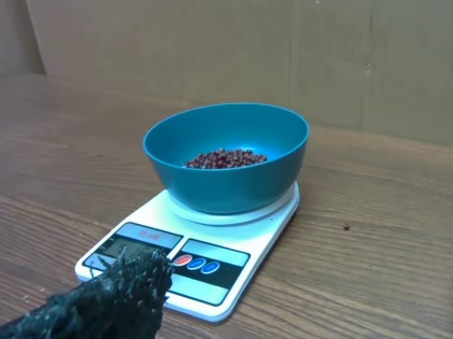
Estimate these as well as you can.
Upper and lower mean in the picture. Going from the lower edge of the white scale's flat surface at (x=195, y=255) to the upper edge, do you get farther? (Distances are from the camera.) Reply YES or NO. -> YES
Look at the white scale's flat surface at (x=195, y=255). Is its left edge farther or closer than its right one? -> farther
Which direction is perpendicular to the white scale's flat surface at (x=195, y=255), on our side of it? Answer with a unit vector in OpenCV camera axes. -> [-0.15, -0.81, -0.57]
